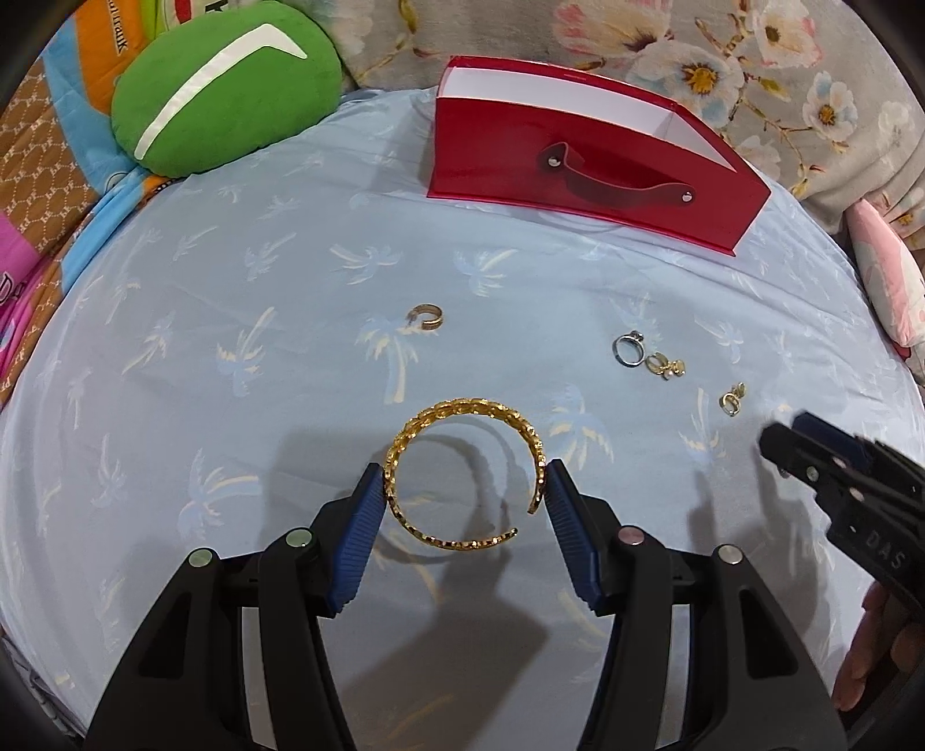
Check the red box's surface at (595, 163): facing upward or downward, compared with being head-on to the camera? down
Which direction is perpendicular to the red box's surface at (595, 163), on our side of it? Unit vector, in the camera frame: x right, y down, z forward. x=-0.05, y=0.87, z=-0.50
